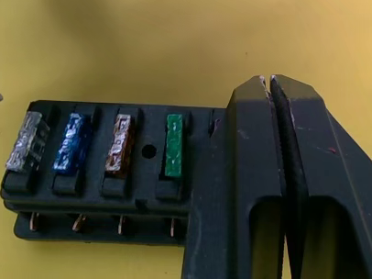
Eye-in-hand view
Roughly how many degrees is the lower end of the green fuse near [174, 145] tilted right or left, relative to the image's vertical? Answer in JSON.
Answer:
{"direction": "left", "degrees": 3}
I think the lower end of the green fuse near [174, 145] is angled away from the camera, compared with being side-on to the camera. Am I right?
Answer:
No.
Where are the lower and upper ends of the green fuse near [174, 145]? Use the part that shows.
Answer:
[172, 177] and [176, 114]
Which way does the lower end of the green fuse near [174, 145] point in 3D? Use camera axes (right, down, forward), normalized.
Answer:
(-0.02, 0.93, -0.37)
